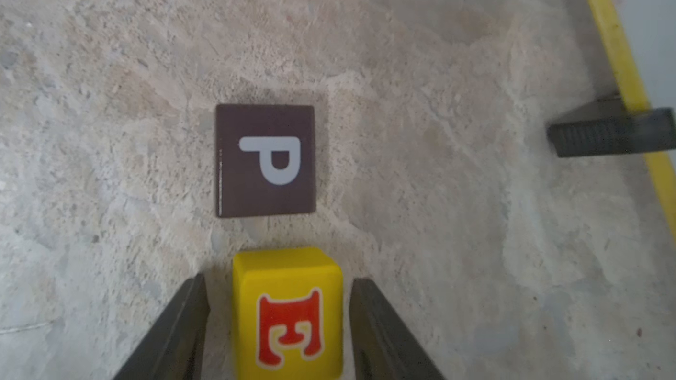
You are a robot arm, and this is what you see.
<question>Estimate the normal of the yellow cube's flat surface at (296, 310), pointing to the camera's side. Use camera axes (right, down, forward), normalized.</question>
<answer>[0.36, 0.08, -0.93]</answer>
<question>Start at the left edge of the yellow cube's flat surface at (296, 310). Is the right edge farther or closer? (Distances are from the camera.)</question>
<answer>farther</answer>
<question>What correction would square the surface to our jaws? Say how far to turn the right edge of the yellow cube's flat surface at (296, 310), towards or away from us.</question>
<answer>turn it 11° towards us</answer>
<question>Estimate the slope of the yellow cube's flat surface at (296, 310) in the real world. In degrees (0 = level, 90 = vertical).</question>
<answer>3°</answer>
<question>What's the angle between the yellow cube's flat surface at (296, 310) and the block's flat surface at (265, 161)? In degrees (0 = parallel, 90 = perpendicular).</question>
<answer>2°</answer>
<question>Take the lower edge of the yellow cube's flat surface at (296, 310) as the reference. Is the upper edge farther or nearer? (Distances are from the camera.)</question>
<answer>nearer</answer>
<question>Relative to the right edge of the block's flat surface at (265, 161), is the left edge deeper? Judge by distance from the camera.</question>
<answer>no</answer>
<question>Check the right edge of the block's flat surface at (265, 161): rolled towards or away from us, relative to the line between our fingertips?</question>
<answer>away</answer>
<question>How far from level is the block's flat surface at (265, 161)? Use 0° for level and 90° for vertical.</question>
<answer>1°</answer>
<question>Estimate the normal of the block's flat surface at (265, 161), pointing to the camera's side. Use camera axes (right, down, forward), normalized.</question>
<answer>[0.38, 0.11, -0.92]</answer>
